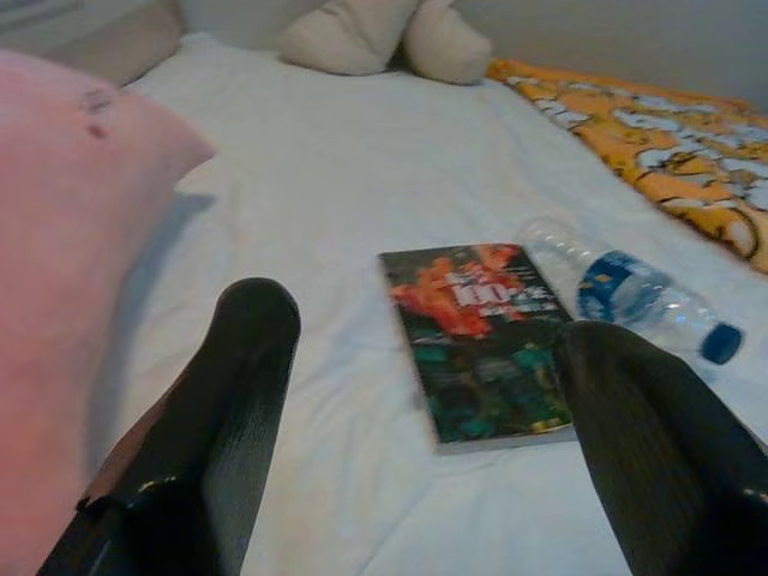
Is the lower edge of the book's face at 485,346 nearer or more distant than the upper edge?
Nearer
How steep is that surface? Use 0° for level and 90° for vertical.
5 degrees
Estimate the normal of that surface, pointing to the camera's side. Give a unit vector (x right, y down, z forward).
(0.05, -0.78, -0.63)
